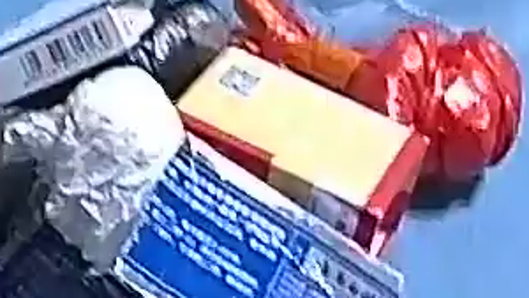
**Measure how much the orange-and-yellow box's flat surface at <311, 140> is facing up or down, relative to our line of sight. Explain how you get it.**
Normal (right, down, forward): (0.18, -0.73, -0.66)
Result: Up by 49 deg.

